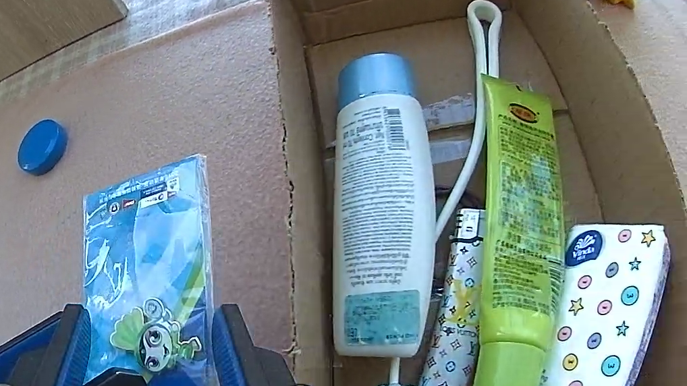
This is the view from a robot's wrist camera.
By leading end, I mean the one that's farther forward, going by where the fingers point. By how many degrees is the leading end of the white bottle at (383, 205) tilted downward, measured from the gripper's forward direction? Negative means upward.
-55
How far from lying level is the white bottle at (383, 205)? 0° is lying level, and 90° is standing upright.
2 deg.
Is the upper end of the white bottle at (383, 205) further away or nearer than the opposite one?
Further away.
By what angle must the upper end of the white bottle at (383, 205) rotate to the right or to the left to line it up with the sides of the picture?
Turn it right by 1 deg.
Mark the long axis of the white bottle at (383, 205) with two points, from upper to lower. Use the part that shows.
(371, 54) and (374, 356)
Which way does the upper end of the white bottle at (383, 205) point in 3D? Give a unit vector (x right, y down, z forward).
(0.02, -0.90, 0.43)
